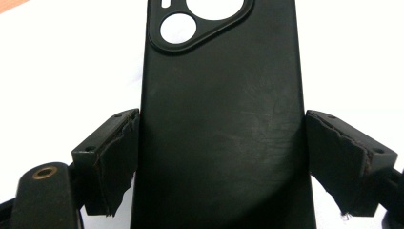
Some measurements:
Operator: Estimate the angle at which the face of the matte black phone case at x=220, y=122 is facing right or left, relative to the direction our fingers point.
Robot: 1° right
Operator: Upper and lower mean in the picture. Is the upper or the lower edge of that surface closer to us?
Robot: The lower edge
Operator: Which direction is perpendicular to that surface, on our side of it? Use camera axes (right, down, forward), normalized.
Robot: [0.01, -0.19, -0.98]
